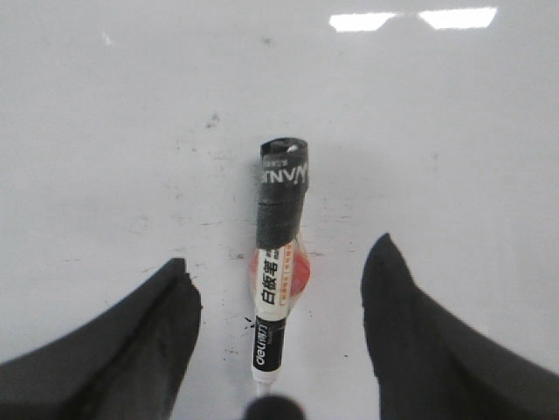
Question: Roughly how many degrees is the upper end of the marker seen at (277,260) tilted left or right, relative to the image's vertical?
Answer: 6 degrees right

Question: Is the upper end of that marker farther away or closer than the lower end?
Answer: Closer

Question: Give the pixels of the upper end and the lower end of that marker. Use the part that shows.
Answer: (290,138) and (263,396)

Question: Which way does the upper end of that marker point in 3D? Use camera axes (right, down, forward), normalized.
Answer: [0.09, -0.92, -0.38]

